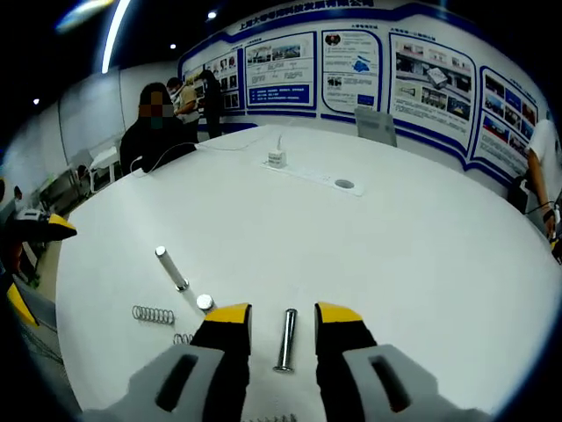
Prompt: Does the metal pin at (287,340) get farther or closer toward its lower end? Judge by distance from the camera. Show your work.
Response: Ends: lower (282,372); upper (292,308)
Axis, upper to lower (right, down, forward): x=-0.15, y=0.49, z=-0.86
Result: Closer.

